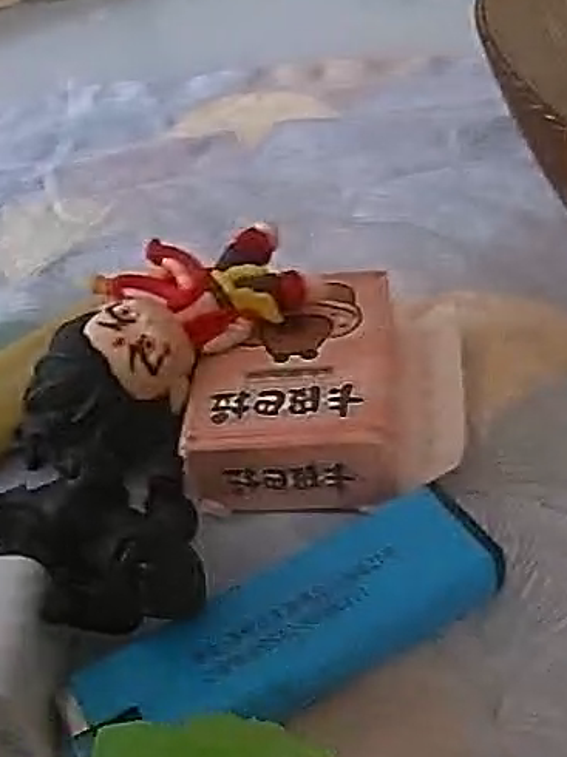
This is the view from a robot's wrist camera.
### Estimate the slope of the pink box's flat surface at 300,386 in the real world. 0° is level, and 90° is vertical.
1 deg

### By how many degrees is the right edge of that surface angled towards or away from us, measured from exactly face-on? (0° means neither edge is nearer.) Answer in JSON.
{"direction": "towards", "degrees": 12}

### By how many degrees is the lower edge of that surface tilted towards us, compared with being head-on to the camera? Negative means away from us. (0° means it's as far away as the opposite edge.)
47

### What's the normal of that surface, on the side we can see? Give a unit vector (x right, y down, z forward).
x=-0.15, y=-0.73, z=-0.66

